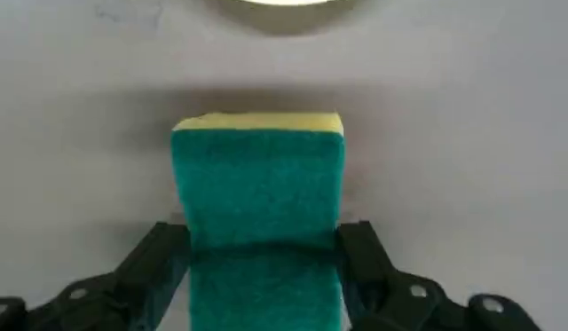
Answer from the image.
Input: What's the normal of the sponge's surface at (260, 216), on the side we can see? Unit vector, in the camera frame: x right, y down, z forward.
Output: (0.00, 0.38, -0.93)
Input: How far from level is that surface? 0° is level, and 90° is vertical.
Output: 3 degrees
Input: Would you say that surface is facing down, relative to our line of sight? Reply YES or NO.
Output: YES
